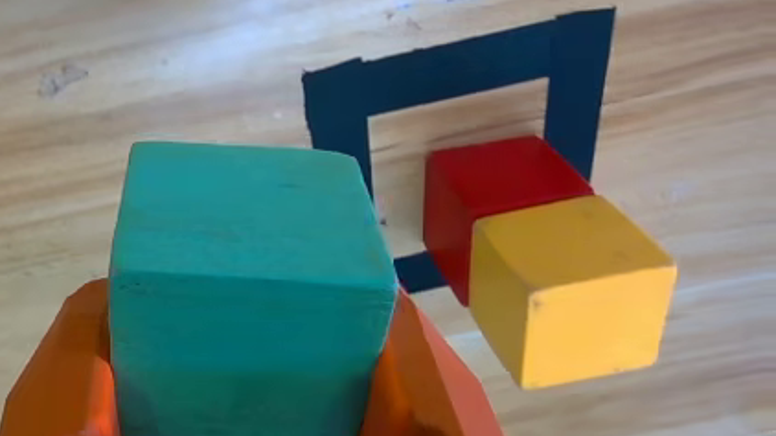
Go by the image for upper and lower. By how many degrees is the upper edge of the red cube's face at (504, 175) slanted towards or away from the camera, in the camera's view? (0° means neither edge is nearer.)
58° away
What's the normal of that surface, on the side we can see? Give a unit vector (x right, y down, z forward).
x=-0.02, y=-0.82, z=-0.58
